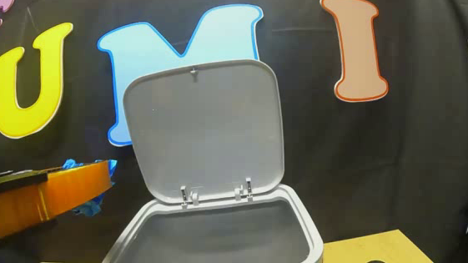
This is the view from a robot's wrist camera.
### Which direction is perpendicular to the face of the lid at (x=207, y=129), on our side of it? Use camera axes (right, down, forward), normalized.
(0.03, 0.24, -0.97)

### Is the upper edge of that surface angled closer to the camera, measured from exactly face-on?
yes

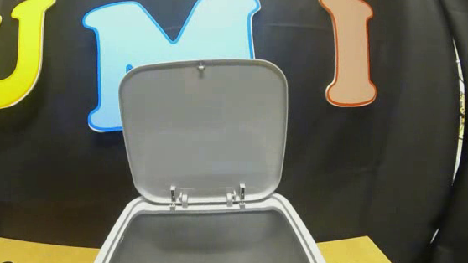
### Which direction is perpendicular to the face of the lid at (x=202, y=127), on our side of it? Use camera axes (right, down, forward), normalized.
(0.11, 0.31, -0.95)

